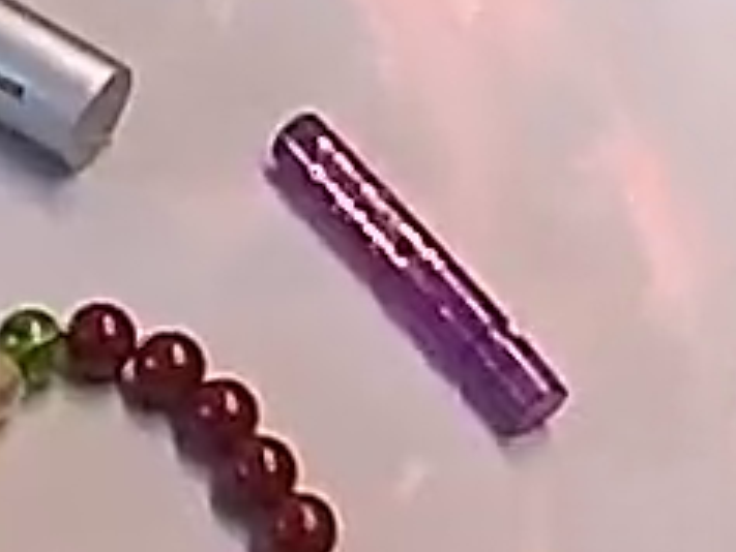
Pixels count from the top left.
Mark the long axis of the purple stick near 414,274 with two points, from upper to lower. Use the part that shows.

281,128 and 542,425

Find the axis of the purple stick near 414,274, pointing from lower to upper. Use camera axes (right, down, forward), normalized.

[-0.64, -0.70, 0.32]

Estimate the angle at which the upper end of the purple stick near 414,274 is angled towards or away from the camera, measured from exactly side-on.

away by 18 degrees

